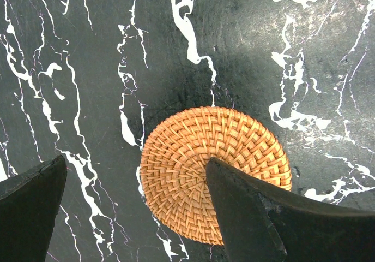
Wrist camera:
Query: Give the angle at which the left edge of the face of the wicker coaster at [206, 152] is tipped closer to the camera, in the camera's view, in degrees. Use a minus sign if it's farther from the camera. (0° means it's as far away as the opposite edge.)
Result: -5
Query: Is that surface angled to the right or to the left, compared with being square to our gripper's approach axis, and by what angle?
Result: Left by 23°
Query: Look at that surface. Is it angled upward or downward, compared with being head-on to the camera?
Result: Down
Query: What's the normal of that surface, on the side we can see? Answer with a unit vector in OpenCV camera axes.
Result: (-0.15, 0.26, -0.95)
